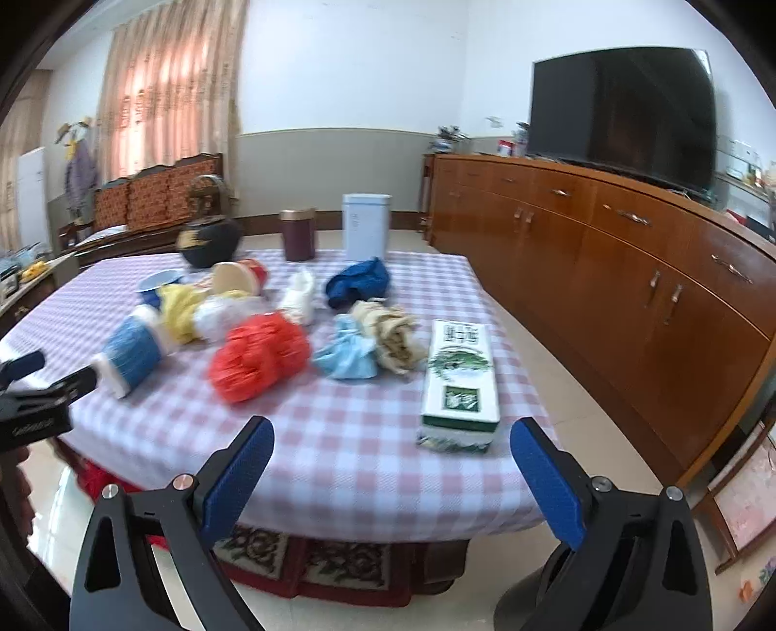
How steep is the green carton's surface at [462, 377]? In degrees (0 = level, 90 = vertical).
2 degrees
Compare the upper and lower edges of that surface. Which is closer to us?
the lower edge
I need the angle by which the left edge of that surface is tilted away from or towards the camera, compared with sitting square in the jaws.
1 degree towards the camera
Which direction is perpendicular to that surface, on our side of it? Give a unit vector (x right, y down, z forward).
(0.01, -0.87, -0.50)
